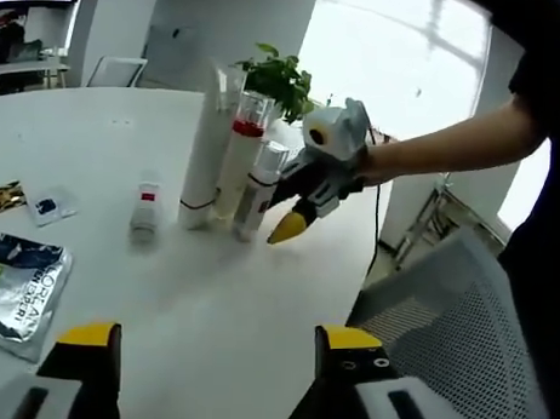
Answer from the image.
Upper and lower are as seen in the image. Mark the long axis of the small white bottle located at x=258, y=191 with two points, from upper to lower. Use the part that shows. x=277, y=142 and x=239, y=239
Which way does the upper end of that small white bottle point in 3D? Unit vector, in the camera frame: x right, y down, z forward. x=0.38, y=-0.84, z=-0.39
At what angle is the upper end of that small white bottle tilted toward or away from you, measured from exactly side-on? 22 degrees toward me
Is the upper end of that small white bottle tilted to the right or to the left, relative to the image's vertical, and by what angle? 21 degrees to the right
